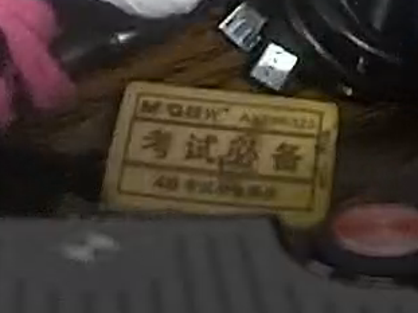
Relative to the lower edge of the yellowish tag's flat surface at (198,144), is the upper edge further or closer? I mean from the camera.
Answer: Further.
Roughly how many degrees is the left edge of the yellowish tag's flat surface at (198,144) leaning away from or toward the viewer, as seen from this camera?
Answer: Away from the viewer by 2°.
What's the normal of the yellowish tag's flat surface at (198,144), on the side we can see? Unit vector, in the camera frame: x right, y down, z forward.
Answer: (-0.02, -0.40, -0.92)
